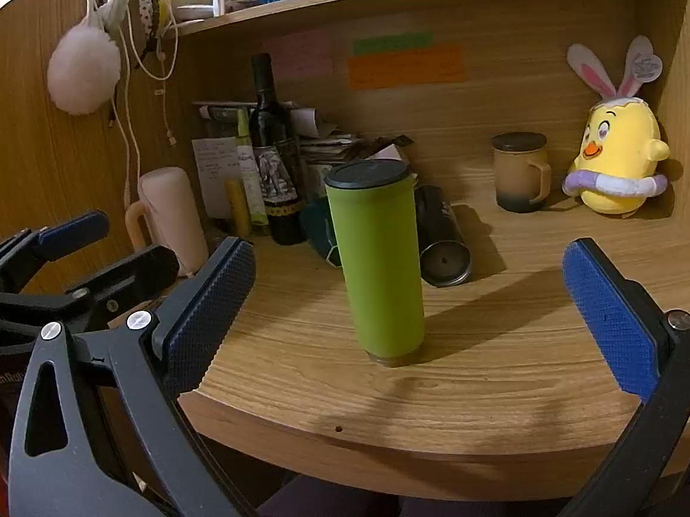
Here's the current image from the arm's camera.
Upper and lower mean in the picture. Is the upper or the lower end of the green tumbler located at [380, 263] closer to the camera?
Upper.

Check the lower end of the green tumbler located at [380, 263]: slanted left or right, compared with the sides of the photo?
Right.

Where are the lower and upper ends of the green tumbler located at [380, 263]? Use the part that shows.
[398, 364] and [364, 160]

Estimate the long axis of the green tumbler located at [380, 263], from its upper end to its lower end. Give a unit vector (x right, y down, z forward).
[0.17, 0.85, 0.51]

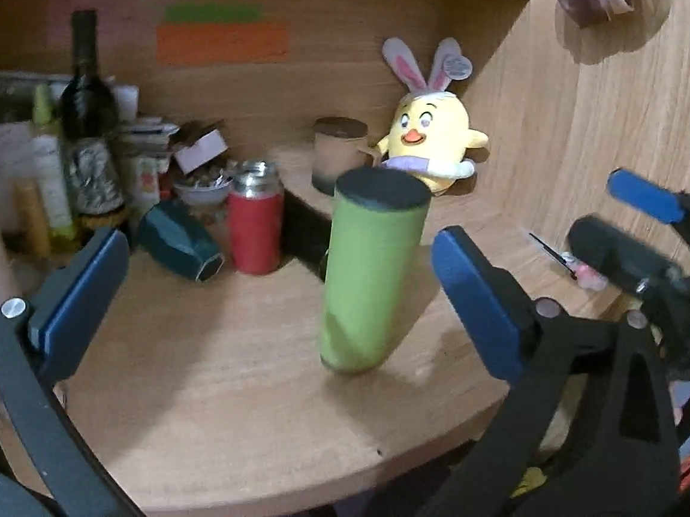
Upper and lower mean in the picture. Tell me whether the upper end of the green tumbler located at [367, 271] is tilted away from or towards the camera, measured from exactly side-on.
Towards.

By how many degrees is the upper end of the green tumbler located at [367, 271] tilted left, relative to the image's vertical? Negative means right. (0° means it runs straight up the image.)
-9

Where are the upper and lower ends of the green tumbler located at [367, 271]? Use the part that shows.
[381, 167] and [347, 373]

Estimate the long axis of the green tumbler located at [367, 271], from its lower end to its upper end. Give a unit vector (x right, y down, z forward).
[0.08, -0.81, -0.58]

